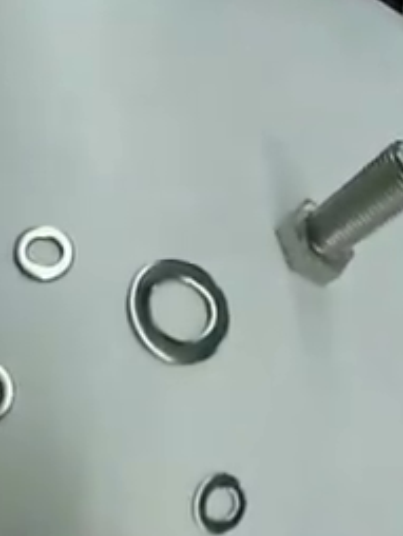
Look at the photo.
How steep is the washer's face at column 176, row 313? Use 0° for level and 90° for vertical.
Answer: 0 degrees
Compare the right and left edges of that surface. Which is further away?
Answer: The right edge
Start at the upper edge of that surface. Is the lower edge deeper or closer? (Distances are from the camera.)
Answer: Closer
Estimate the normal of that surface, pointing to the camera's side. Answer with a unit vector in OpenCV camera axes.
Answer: [0.41, -0.41, -0.82]
